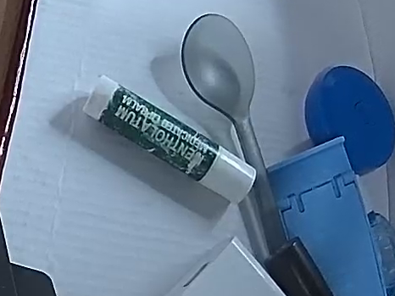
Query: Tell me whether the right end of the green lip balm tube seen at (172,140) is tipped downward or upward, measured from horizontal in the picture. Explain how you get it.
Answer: Ends: right (251,191); left (91,91)
Result: downward
